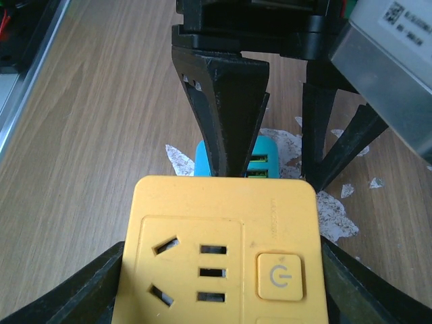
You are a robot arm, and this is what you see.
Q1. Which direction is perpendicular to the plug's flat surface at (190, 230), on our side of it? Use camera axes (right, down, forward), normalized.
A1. (-0.03, -0.37, -0.93)

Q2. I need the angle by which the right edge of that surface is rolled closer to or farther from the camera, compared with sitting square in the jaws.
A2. 1 degree closer

